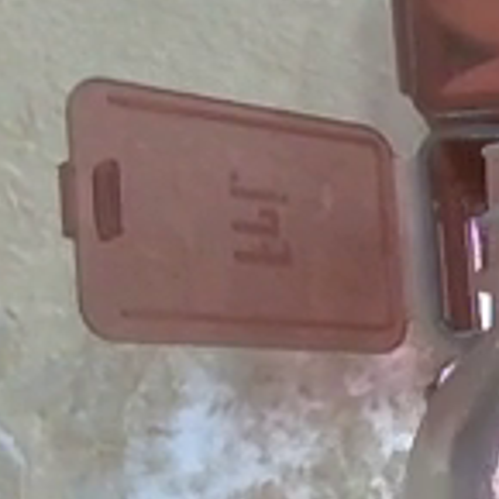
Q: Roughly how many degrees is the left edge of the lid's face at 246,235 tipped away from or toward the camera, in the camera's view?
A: 28° toward
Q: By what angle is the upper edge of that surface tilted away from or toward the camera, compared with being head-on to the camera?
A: 14° away
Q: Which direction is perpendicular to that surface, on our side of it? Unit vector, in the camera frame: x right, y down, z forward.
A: x=0.45, y=-0.21, z=-0.87
